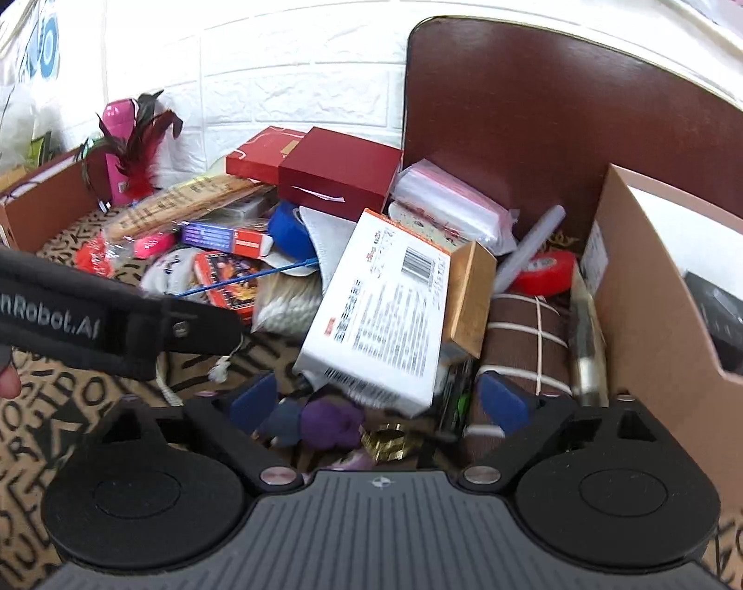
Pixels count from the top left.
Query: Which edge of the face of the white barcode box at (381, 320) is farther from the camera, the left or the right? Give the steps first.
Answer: Normal (right, down, forward): x=0.39, y=-0.54, z=-0.75
Result: right
